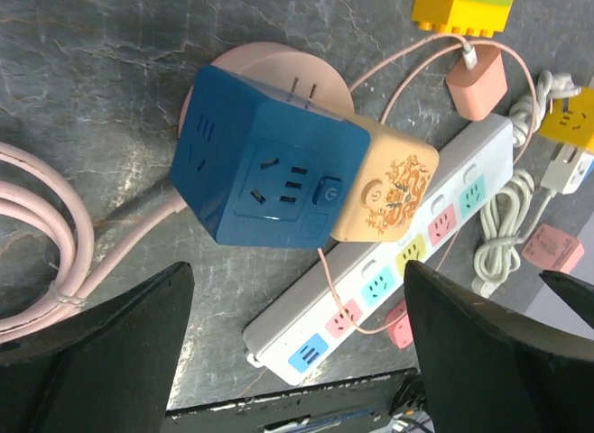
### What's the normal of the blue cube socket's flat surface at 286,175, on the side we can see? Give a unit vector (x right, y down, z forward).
x=0.52, y=0.48, z=-0.71

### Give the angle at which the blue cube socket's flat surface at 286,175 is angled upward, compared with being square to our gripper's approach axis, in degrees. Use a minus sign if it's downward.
16

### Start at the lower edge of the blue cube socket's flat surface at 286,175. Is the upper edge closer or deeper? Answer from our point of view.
Closer

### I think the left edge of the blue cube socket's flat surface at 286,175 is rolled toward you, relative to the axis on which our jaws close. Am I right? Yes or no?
Yes

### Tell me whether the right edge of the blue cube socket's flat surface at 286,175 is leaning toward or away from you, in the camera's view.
Away

